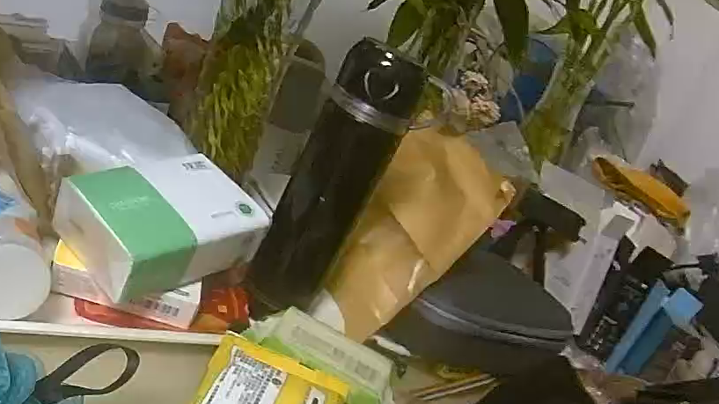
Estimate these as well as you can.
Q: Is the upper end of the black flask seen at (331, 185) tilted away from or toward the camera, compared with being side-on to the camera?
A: Toward.
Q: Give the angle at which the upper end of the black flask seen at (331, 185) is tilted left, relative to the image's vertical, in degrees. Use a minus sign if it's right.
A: -26
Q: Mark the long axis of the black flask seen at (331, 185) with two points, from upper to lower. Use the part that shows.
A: (394, 51) and (262, 318)
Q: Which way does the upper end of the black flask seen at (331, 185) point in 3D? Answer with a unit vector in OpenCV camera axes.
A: (0.46, -0.83, -0.31)
